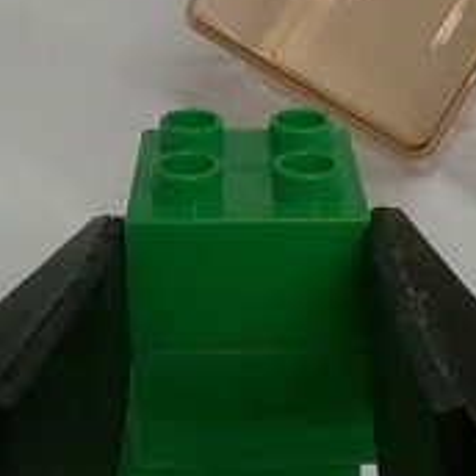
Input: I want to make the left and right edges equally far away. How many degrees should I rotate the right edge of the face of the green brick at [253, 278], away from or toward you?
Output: turn it 2° toward me
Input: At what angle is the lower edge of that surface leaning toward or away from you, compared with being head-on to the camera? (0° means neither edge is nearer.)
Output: 30° away
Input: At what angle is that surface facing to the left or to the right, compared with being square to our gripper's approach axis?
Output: 5° right
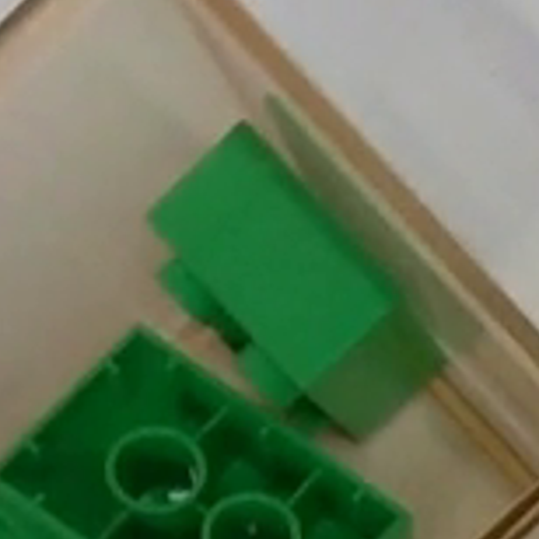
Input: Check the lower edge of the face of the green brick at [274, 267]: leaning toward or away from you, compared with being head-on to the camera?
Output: toward
